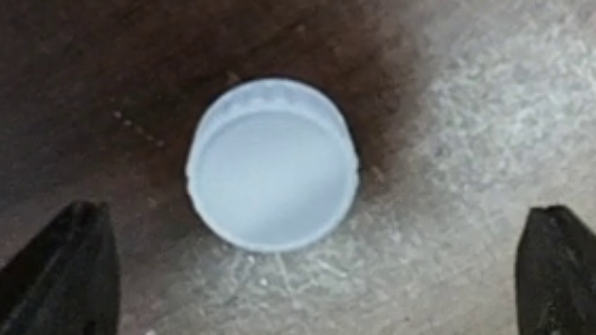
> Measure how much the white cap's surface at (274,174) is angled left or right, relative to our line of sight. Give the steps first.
Normal (right, down, forward): x=0.03, y=0.38, z=-0.93
Result: 0°
